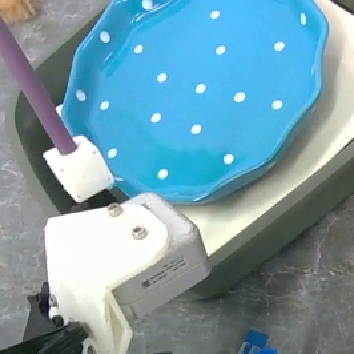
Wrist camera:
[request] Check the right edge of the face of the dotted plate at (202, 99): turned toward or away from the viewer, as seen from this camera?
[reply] toward the viewer
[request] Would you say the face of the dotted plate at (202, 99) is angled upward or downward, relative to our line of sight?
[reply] upward
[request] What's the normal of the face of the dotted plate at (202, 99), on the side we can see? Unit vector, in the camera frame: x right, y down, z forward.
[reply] [-0.48, -0.46, -0.75]
